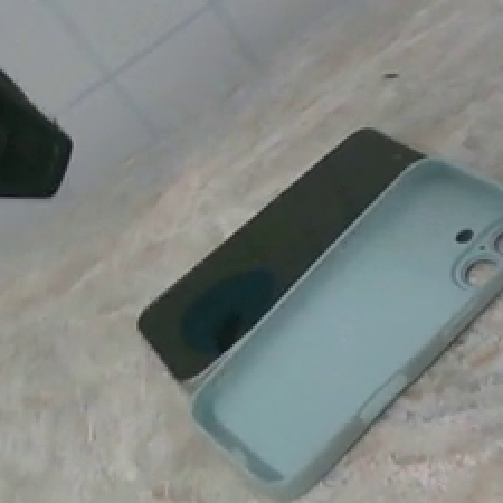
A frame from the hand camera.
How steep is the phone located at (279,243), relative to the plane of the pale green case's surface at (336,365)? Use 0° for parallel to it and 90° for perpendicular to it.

0°

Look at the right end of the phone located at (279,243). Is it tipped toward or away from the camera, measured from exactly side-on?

away

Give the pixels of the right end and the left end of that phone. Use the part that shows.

(401,131) and (156,357)

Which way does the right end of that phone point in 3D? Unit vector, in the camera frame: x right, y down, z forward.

(0.72, -0.68, 0.14)

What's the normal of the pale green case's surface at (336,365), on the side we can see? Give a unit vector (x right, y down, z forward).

(-0.52, -0.67, -0.53)

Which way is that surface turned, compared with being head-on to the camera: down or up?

up

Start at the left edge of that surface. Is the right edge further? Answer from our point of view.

no

